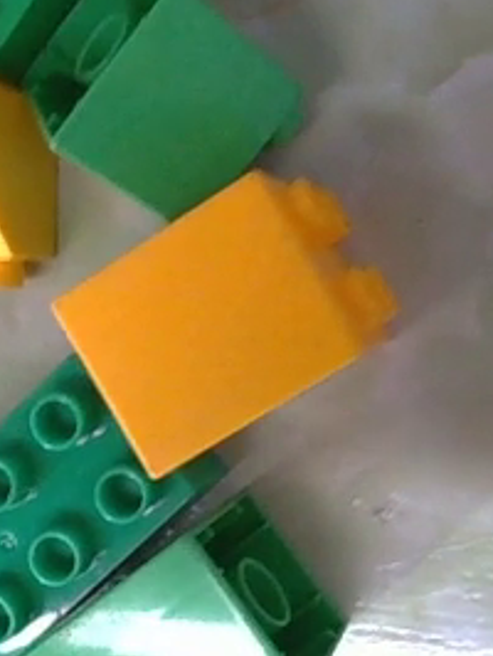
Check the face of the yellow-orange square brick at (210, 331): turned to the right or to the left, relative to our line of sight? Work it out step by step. Normal (right, down, forward): [-0.27, 0.05, -0.96]
Result: to the left
